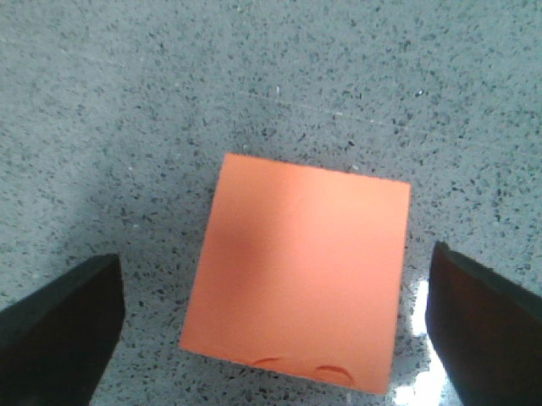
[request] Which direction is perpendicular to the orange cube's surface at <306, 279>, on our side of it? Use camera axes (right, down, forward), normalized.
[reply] x=-0.10, y=-0.20, z=-0.97
